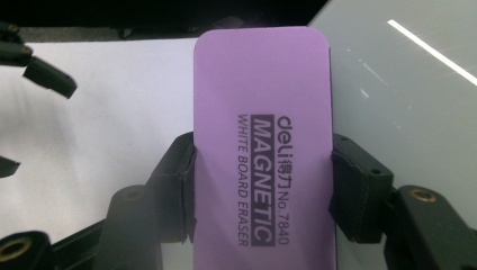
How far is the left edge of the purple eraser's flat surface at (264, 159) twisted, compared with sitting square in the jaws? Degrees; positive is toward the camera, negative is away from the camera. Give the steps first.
Normal (right, down, forward): [-0.06, -0.06, -1.00]
Line between the fingertips: [1.00, 0.01, 0.01]
Result: -4
